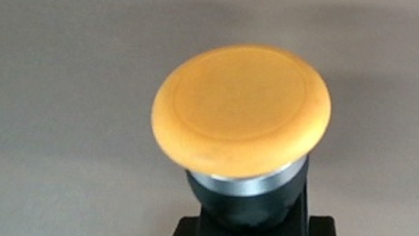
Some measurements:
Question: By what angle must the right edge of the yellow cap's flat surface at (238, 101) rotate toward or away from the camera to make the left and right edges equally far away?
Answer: Turn it 4 degrees away from the camera.

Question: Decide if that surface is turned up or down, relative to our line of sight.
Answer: Up.

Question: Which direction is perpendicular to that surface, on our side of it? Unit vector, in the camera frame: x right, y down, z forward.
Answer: (-0.09, -0.67, -0.74)

